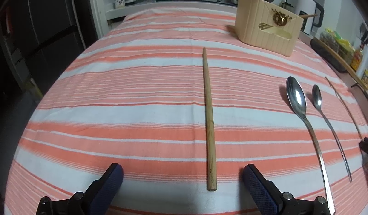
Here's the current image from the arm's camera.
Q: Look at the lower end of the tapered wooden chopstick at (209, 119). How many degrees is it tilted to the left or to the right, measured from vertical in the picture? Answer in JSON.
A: {"direction": "right", "degrees": 3}
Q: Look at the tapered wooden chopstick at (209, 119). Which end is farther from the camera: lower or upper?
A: upper
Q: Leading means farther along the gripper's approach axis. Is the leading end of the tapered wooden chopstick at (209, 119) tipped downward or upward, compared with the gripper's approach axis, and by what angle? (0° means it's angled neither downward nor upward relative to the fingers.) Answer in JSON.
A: {"direction": "up", "degrees": 39}
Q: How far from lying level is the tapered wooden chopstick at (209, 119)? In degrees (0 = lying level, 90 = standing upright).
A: 0°
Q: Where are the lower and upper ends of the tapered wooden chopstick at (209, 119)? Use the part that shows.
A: (211, 190) and (203, 47)
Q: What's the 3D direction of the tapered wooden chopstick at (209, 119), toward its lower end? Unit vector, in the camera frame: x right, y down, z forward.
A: (-0.06, 0.74, -0.67)
